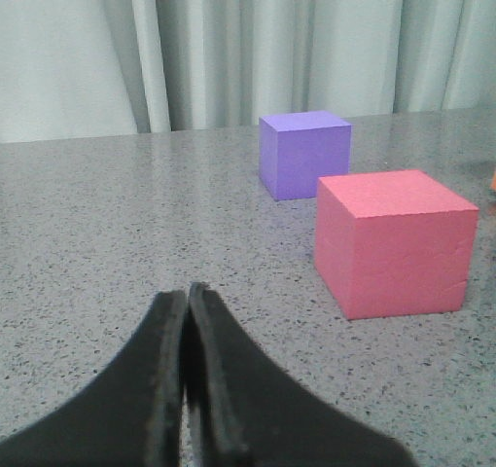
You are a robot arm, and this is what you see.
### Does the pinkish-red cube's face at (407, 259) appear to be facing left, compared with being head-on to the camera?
no

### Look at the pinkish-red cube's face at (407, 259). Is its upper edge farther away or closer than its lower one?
closer

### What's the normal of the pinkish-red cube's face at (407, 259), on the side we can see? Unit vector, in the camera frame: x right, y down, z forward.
(0.14, 0.43, -0.89)

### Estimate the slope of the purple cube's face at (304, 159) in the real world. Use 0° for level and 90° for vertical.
89 deg

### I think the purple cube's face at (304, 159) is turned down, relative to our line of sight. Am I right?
yes

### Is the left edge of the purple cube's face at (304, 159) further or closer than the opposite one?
closer

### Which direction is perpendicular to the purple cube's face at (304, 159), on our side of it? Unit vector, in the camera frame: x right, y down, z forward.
(0.20, 0.45, -0.87)

